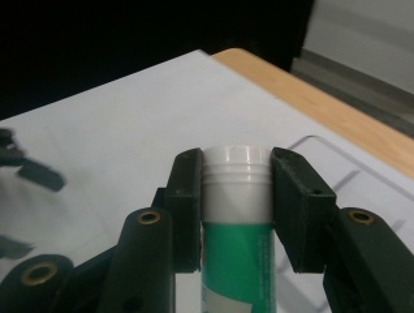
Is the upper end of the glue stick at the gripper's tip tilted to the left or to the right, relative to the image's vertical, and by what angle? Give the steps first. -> Ends: upper (236, 146); lower (239, 312)
Result: 1 deg to the left
